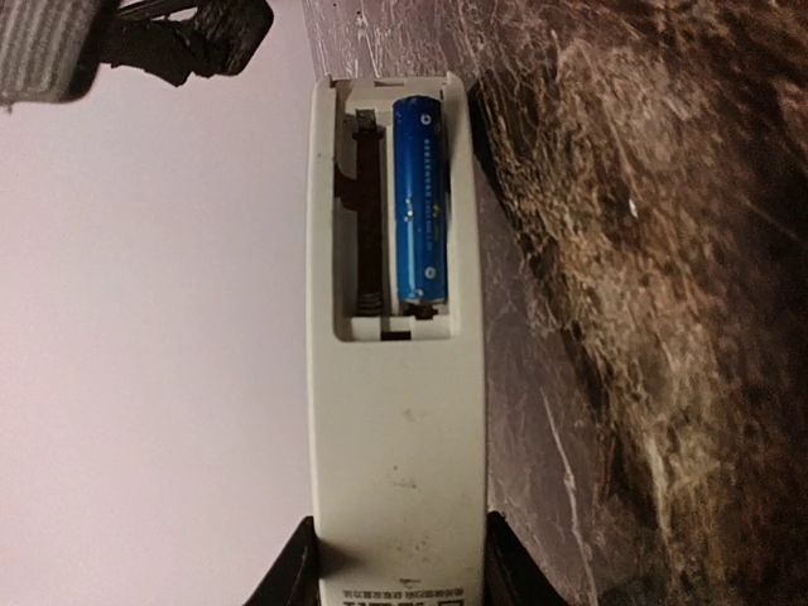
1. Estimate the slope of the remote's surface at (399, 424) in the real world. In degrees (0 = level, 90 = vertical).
84°.
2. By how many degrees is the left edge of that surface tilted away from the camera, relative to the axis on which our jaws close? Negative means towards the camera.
-2
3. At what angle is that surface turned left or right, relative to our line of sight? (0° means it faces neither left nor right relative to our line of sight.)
2° right.
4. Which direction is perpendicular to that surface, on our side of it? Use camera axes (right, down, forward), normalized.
x=0.04, y=-0.12, z=-0.99
